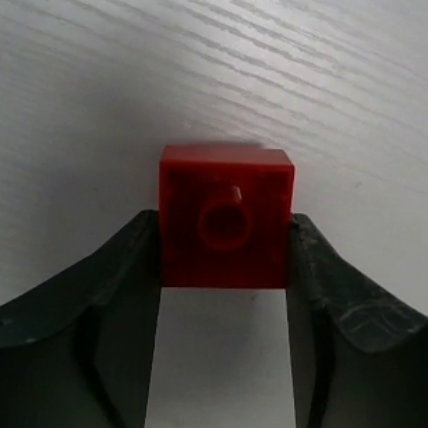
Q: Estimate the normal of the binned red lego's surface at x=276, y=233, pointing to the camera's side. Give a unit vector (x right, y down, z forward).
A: x=0.01, y=0.34, z=-0.94
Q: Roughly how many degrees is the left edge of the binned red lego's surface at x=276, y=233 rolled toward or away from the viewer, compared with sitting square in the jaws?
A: 4 degrees toward
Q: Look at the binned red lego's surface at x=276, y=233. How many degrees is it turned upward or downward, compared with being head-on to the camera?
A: 22 degrees down
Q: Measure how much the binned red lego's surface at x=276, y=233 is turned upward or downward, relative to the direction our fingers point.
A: 36 degrees up
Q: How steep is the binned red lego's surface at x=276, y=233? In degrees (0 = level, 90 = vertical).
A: 6 degrees
